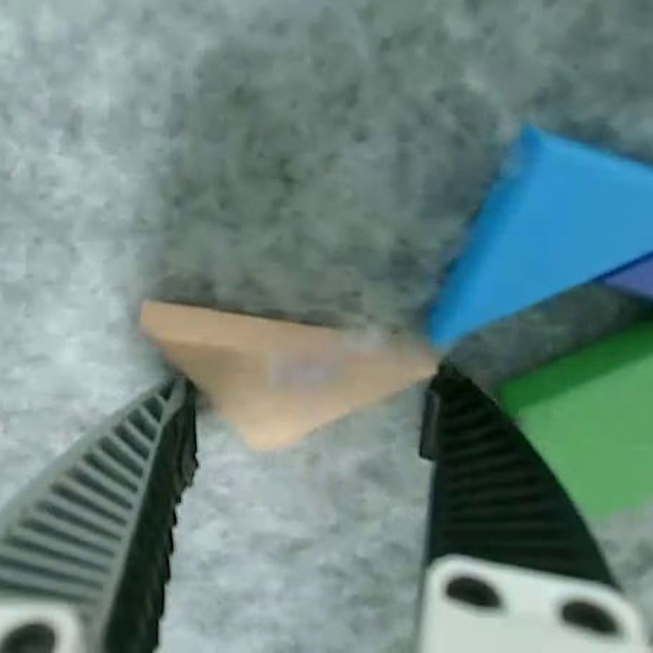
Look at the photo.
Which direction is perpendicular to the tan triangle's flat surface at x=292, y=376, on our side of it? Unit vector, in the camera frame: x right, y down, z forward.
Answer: x=0.19, y=0.51, z=-0.84
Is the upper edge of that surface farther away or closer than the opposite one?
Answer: Closer
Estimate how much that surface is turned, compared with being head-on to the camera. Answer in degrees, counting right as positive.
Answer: 11
